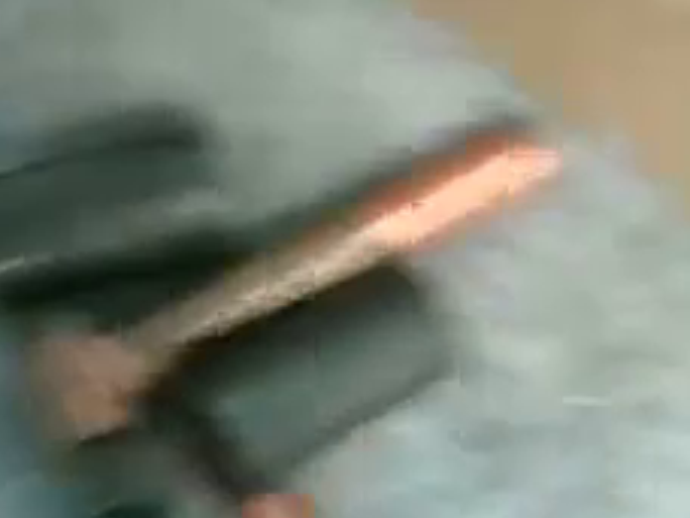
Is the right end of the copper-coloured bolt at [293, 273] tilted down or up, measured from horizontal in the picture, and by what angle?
Up by 27 degrees.
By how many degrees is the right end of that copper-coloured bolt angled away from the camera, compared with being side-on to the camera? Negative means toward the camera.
12
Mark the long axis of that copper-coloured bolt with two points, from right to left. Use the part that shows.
[550, 139] and [42, 404]
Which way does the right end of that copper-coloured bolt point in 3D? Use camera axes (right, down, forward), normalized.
x=0.87, y=-0.44, z=0.23
